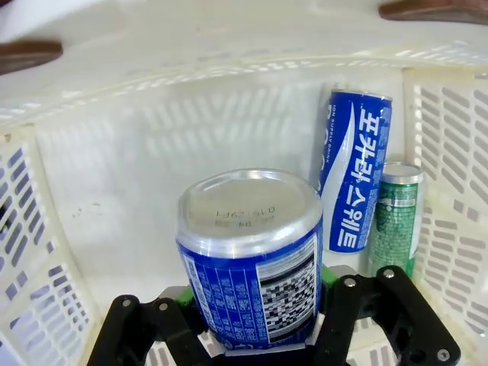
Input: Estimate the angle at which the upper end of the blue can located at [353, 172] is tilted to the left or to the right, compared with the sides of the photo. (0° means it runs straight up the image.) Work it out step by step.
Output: Ends: upper [355, 91]; lower [344, 252]
Result: 4° to the right
